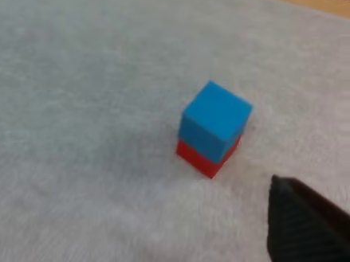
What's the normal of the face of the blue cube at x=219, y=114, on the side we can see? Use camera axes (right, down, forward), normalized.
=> x=0.10, y=-0.50, z=-0.86
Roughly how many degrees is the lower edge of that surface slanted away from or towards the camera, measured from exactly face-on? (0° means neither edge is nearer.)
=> 32 deg towards.
